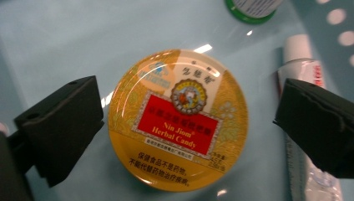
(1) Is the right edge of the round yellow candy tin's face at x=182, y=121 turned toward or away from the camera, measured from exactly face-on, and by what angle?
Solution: away by 8°
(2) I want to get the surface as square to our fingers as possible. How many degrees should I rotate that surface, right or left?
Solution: turn it left by 6°
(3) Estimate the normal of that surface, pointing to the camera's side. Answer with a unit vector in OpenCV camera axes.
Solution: (0.10, -0.09, -0.99)
